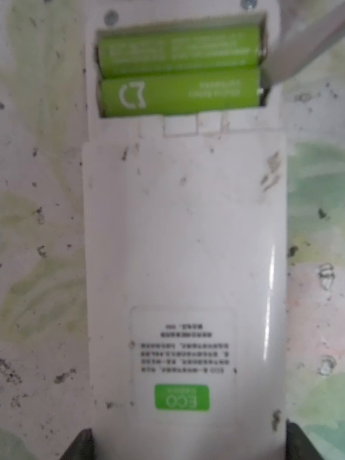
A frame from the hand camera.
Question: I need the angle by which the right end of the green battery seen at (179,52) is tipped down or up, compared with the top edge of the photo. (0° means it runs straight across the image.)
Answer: 6 deg up

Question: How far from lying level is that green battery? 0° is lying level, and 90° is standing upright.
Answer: 3 deg

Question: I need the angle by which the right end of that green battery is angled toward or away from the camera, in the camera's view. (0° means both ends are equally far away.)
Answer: 7 deg toward the camera

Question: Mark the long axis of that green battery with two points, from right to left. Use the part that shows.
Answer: (261,44) and (98,60)

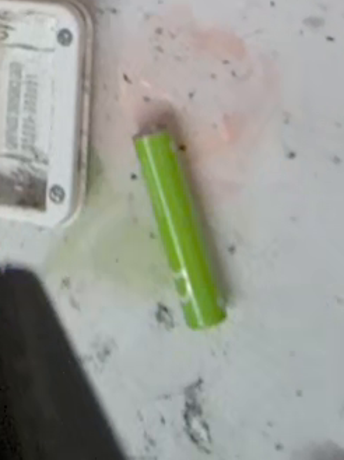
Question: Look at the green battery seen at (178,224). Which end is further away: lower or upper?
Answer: the lower end

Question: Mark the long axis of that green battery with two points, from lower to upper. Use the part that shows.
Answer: (208,328) and (151,129)

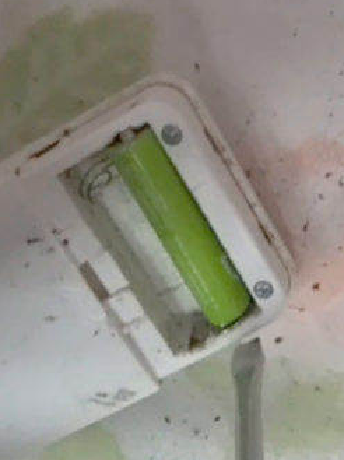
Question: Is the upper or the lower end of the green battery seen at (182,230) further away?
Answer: the lower end

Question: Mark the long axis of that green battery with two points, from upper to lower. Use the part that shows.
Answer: (128,138) and (235,321)

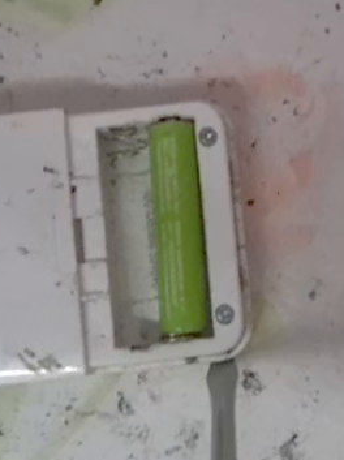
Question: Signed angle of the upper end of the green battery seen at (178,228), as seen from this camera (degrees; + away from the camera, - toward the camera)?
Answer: 3

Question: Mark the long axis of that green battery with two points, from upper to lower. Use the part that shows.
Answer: (169,119) and (187,337)

